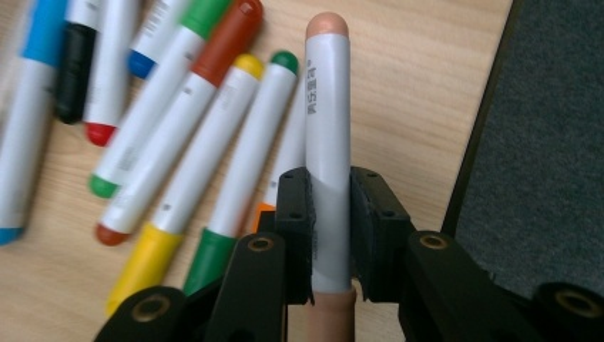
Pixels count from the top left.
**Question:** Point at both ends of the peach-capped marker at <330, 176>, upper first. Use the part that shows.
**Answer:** <329, 13> and <331, 341>

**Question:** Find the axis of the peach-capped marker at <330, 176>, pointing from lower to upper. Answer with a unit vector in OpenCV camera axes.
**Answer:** x=0.00, y=-1.00, z=0.03

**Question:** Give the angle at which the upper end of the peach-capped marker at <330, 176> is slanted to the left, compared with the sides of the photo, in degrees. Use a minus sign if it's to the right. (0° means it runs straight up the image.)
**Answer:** 0

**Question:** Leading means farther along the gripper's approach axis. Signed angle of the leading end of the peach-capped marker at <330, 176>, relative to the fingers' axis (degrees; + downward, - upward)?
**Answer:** -70

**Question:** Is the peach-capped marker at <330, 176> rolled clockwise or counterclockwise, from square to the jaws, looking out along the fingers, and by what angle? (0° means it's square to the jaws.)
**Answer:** 0°

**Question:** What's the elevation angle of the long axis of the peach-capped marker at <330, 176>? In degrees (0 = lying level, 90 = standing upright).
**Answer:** 3°

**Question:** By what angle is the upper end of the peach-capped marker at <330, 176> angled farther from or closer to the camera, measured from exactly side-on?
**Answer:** farther by 1°

